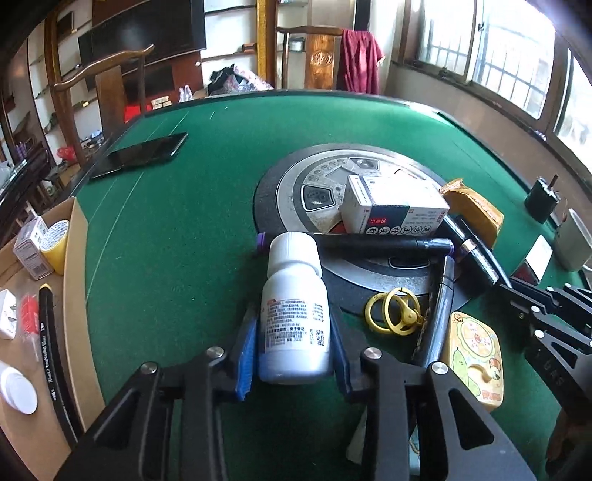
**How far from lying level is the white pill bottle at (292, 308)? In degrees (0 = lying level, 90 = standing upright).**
2 degrees

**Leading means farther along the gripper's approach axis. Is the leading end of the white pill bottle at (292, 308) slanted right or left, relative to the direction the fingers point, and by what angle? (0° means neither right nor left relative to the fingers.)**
right by 2 degrees

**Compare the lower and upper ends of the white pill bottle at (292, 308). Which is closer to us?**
lower

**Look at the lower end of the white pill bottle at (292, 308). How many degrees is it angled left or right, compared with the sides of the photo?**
left by 2 degrees

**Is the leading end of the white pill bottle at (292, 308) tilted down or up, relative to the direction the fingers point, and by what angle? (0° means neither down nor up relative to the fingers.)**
up by 35 degrees

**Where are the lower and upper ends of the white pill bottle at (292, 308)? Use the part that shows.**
(290, 384) and (294, 231)

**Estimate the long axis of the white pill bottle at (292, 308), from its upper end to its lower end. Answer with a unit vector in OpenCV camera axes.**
(-0.02, 0.75, -0.67)

